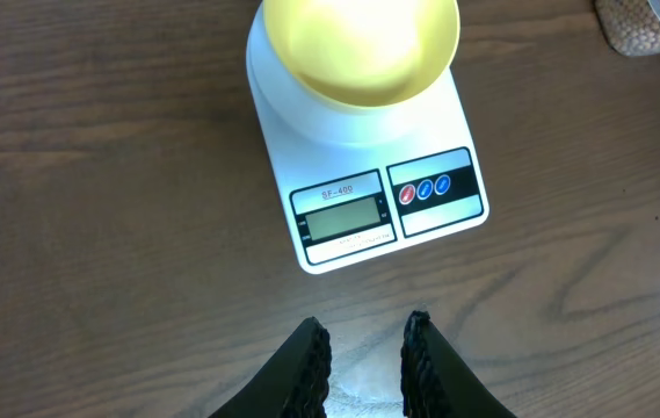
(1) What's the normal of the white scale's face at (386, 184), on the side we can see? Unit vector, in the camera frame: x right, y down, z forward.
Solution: x=0.08, y=-0.01, z=-1.00
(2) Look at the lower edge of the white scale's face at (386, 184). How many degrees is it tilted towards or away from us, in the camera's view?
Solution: 4° towards
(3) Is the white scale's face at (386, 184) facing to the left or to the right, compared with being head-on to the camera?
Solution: right
